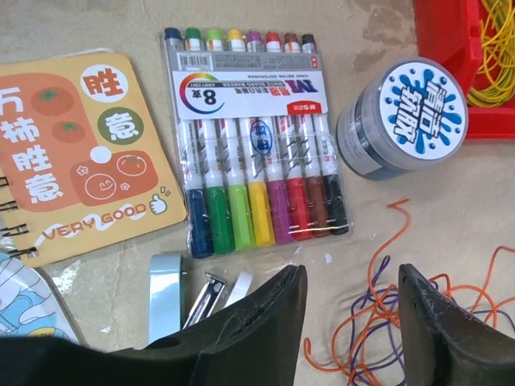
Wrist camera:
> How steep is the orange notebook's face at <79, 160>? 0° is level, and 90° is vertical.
2°
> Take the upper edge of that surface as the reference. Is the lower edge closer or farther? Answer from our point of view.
closer
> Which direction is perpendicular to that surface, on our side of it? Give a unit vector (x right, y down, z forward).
(0.13, -0.13, -0.98)
